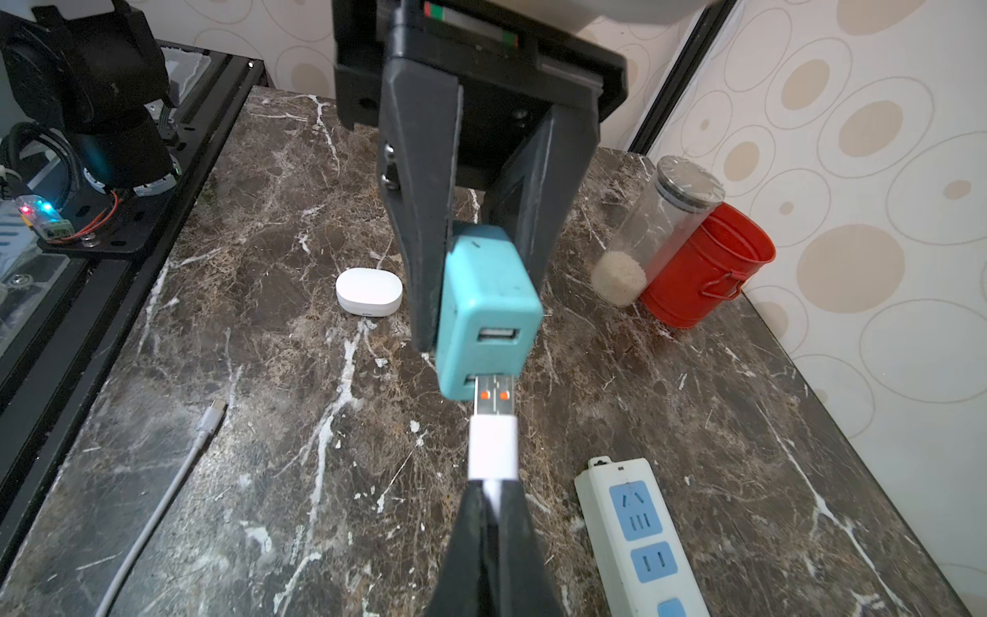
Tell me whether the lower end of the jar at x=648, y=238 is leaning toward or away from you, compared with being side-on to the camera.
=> away from me
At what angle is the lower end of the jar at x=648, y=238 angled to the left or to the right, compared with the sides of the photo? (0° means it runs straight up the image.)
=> 35° to the left
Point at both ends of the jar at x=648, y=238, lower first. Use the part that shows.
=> x=604, y=300 and x=698, y=165
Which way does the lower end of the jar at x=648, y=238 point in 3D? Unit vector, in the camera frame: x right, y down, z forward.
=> [-0.22, 0.61, 0.76]
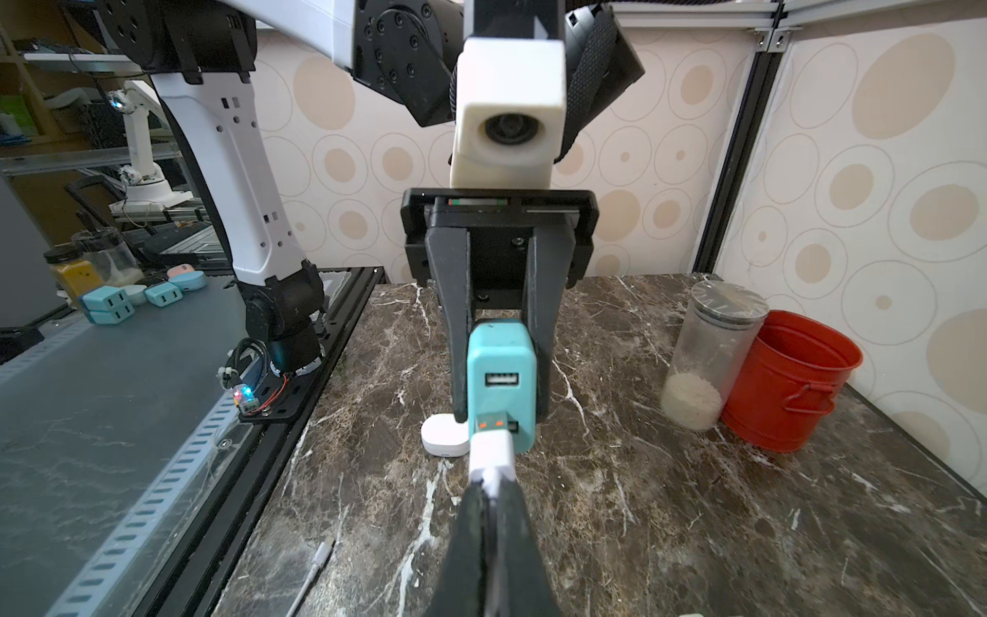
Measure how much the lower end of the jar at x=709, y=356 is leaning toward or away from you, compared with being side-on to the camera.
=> 33° away from me
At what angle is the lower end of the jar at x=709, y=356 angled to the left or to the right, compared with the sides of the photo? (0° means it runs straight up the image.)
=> 19° to the left
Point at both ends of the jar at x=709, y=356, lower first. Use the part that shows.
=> x=685, y=427 and x=733, y=284
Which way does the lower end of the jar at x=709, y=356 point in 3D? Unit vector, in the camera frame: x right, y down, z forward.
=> [0.02, 0.87, 0.50]
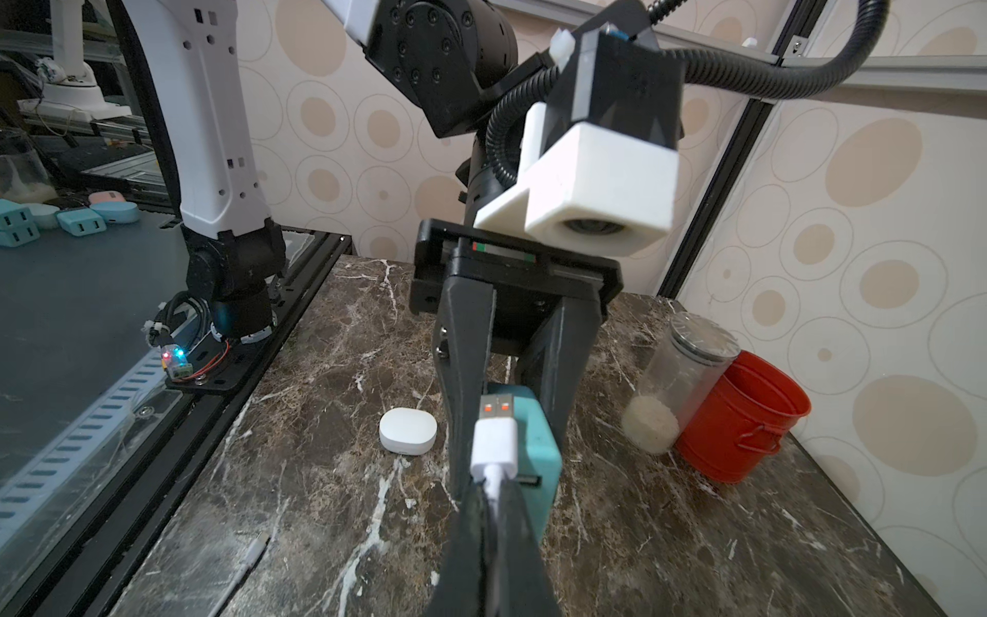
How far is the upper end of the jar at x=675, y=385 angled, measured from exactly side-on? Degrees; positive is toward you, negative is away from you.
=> 34
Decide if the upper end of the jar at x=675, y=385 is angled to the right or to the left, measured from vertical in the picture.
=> to the right
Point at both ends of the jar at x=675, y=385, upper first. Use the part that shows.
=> x=715, y=322 and x=636, y=445
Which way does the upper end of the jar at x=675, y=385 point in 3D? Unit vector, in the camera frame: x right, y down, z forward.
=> [0.19, -0.81, -0.55]
